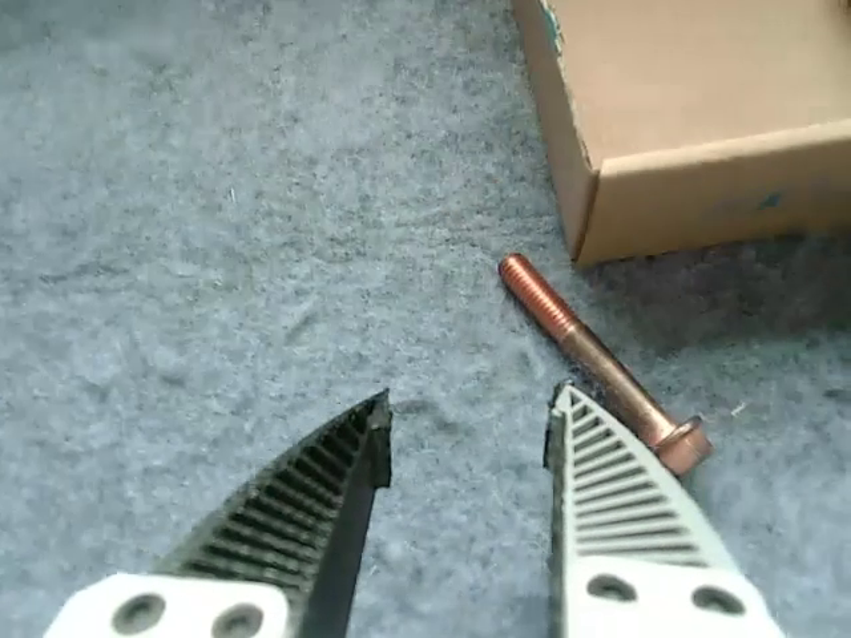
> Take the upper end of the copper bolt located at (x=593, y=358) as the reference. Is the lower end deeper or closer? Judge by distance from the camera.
closer
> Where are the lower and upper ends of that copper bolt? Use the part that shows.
(x=692, y=468) and (x=504, y=259)
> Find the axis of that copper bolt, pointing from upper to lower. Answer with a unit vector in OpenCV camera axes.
[0.57, 0.73, -0.38]
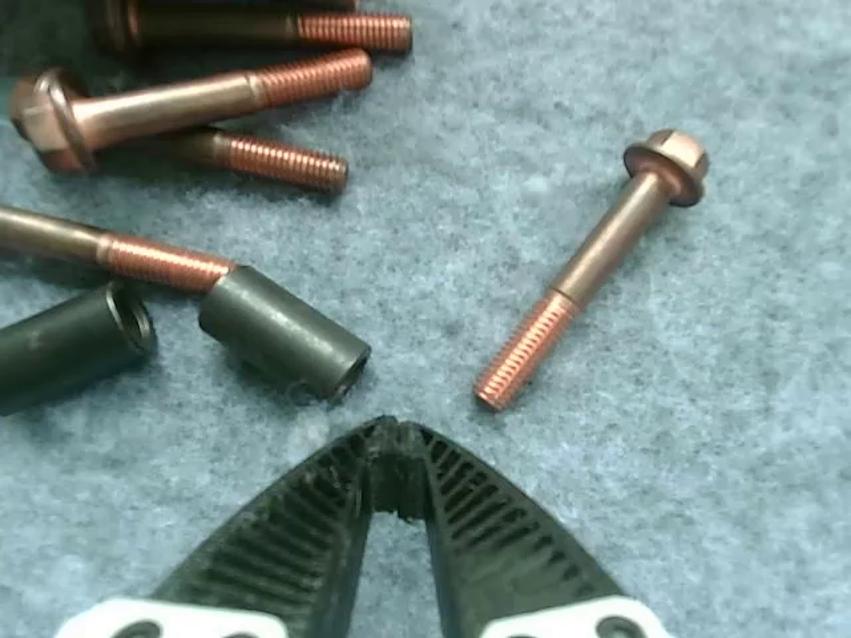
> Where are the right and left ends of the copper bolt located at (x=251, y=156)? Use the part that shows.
(x=347, y=174) and (x=143, y=136)
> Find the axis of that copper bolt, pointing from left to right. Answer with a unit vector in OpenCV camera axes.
[0.98, 0.17, 0.04]
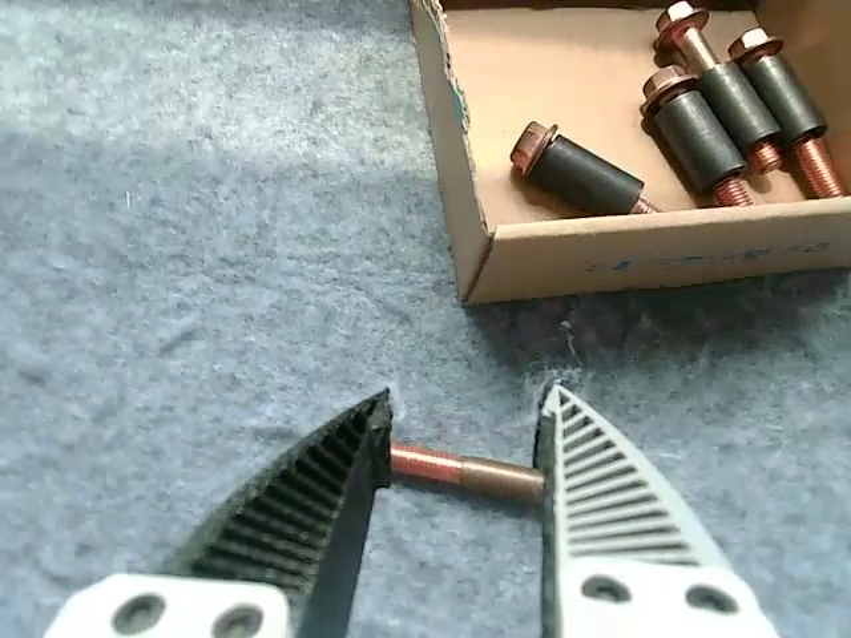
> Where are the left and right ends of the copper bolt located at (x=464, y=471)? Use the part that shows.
(x=389, y=456) and (x=542, y=487)
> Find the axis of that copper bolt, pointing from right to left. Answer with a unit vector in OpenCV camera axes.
[-0.98, -0.18, 0.05]
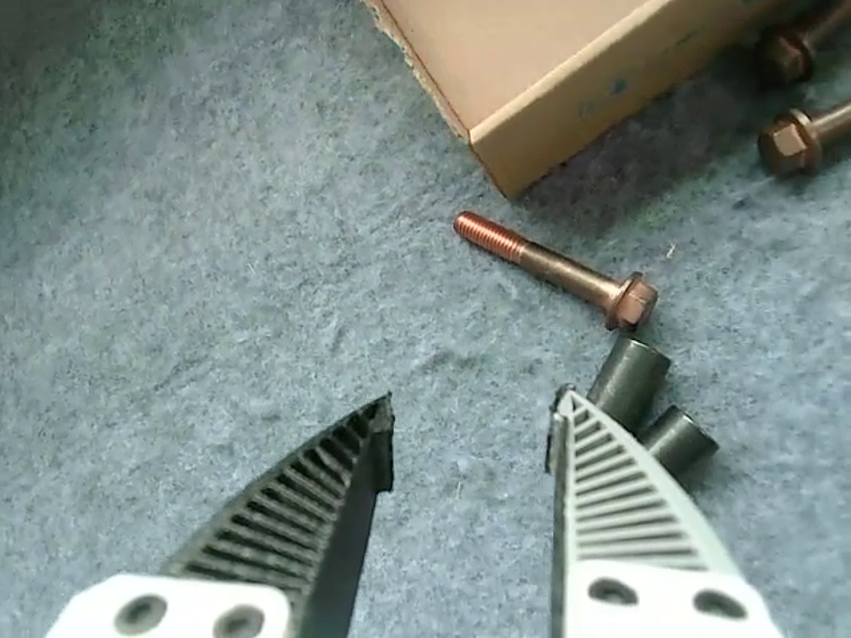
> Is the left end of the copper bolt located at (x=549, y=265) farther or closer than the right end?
farther
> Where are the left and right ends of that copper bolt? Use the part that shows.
(x=455, y=217) and (x=648, y=315)
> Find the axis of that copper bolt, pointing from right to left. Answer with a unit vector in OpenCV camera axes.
[-0.76, -0.47, 0.45]
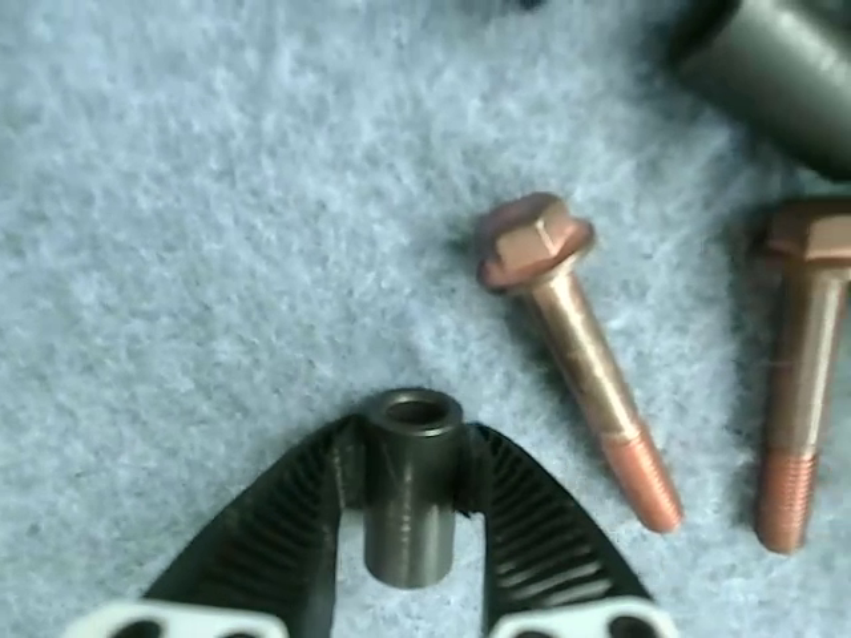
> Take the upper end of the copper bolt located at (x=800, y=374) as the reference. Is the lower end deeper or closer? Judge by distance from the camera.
deeper
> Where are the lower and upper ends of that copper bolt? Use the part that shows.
(x=781, y=553) and (x=816, y=198)
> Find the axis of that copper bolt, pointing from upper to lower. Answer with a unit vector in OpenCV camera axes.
[0.20, 0.87, 0.45]
